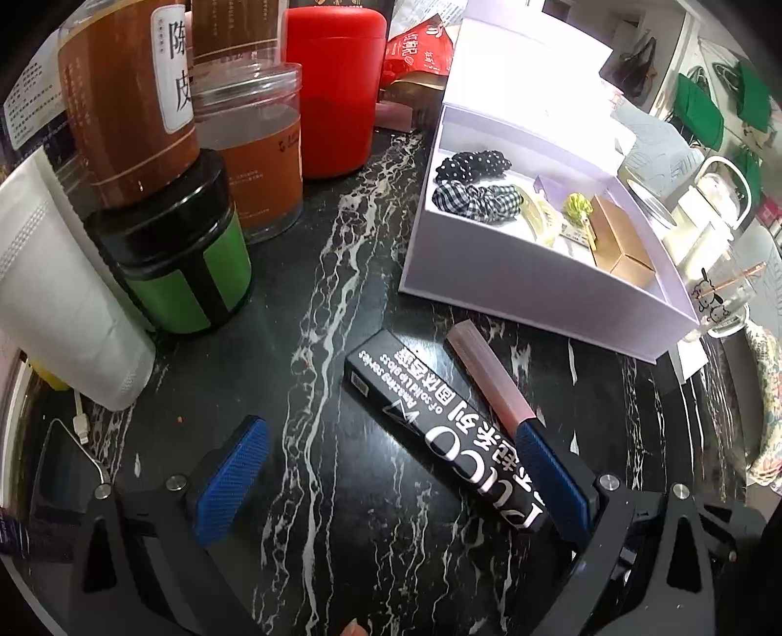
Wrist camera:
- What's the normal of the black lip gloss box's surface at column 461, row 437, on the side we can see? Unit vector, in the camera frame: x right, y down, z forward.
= [0.17, -0.55, -0.82]
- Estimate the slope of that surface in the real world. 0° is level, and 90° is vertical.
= 2°
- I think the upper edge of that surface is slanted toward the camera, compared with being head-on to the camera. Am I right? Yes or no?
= No
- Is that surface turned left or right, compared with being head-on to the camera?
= Right
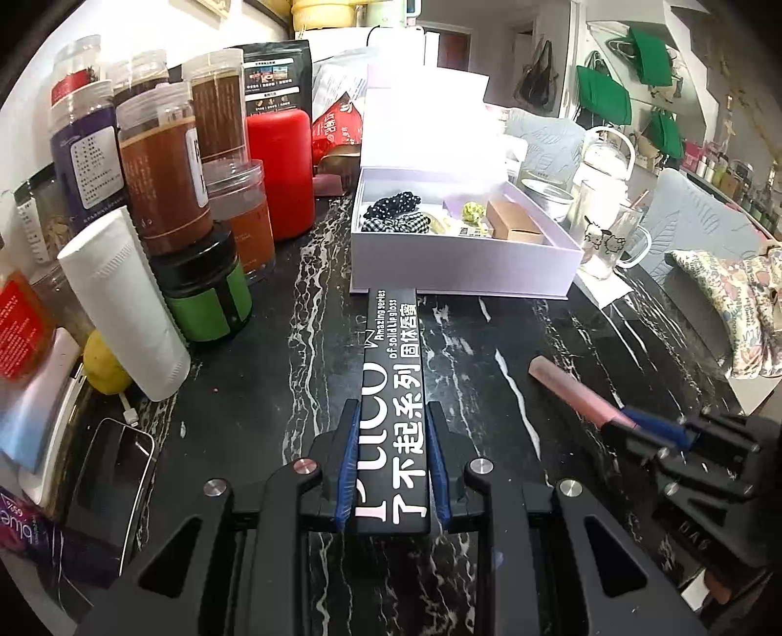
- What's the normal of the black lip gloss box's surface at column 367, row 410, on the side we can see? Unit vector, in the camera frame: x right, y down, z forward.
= [0.01, -0.67, -0.74]
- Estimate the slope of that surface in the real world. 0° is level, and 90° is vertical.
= 5°
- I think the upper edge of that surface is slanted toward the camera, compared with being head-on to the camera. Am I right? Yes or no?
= No
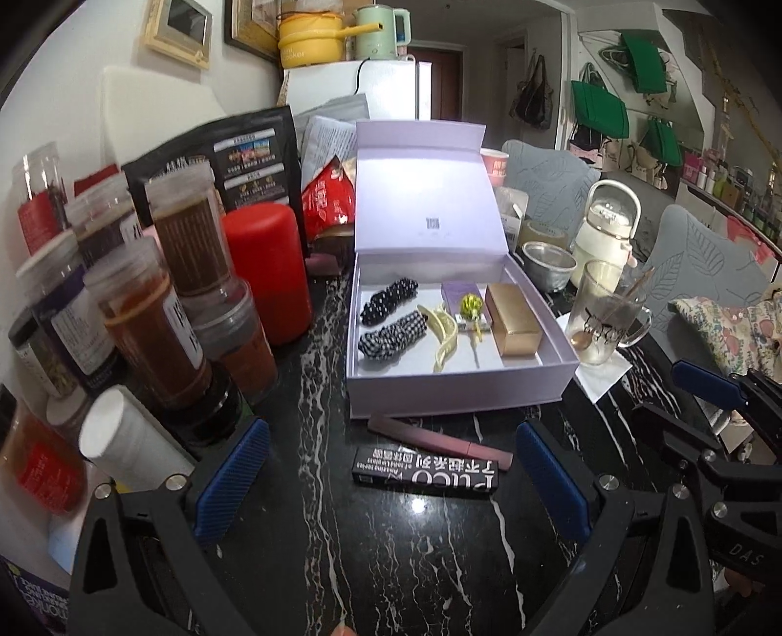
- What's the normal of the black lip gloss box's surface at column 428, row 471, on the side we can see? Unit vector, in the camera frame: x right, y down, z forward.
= [-0.01, -0.77, -0.63]
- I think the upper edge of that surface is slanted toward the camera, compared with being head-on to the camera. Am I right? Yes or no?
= No
